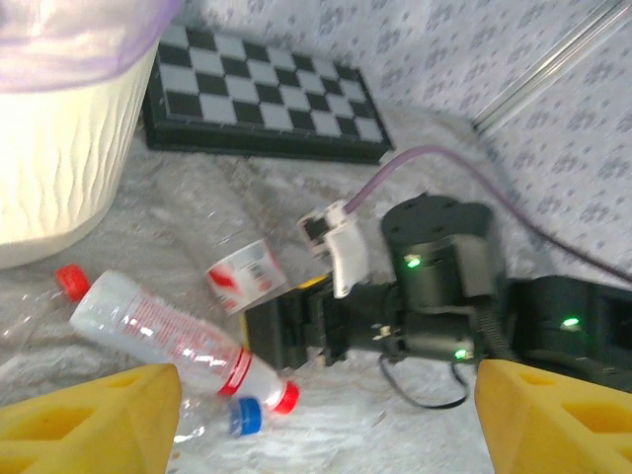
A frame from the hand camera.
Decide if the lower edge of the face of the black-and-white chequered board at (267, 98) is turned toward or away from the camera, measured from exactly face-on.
toward
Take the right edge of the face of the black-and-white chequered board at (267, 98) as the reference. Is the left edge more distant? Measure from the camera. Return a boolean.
false
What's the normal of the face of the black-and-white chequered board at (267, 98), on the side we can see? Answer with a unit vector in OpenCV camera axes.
x=0.46, y=-0.45, z=-0.76
